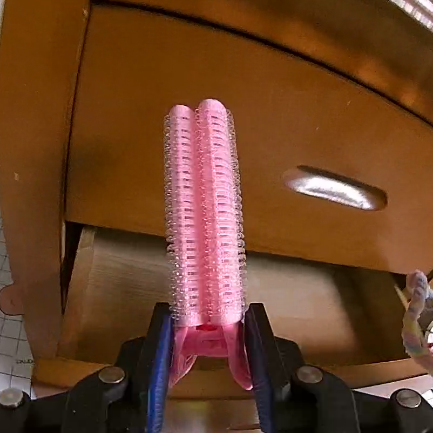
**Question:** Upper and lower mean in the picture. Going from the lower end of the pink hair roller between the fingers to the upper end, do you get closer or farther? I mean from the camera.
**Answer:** farther

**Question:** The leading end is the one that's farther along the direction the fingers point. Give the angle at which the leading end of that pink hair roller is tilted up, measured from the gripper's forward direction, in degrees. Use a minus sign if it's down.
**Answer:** 64

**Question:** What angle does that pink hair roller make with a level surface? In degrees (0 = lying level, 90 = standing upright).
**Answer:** 33°

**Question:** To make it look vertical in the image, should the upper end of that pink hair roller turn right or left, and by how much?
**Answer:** turn it 4° right

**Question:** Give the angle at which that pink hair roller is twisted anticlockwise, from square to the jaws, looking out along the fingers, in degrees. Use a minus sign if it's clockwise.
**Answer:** 4

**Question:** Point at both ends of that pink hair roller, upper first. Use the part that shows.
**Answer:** [196, 100] and [215, 392]

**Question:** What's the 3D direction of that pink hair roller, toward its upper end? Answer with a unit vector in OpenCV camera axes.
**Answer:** (-0.07, -0.97, 0.22)

